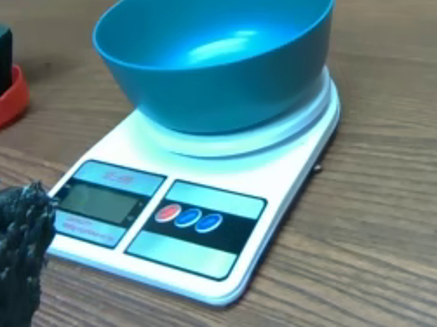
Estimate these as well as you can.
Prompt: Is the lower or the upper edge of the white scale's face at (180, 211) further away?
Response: upper

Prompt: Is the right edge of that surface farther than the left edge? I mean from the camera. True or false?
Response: false

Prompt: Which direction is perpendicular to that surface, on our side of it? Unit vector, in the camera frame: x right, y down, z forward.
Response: [-0.24, -0.69, -0.68]

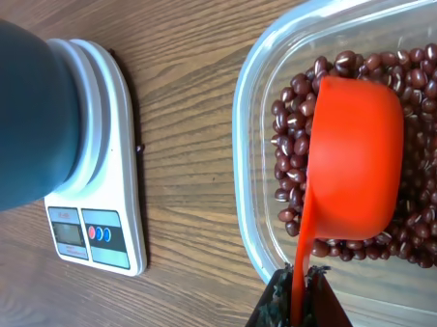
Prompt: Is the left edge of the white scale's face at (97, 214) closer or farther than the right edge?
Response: farther

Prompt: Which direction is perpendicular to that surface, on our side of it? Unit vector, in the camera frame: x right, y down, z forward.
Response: [-0.70, 0.14, -0.69]

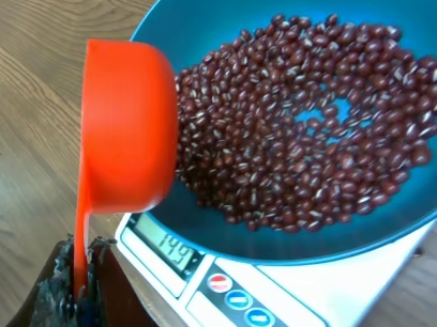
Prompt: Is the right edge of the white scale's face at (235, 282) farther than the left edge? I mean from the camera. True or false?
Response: false

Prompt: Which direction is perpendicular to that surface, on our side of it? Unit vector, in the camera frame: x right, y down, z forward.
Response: [-0.43, -0.14, -0.89]

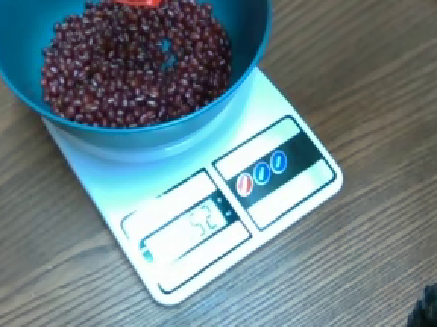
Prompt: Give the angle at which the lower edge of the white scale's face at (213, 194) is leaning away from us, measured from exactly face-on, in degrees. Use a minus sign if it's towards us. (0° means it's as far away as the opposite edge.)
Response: -13

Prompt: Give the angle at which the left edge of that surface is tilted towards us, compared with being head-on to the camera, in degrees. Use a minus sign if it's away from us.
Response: 7

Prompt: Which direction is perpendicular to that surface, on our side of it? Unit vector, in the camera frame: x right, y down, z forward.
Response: [0.12, -0.29, -0.95]

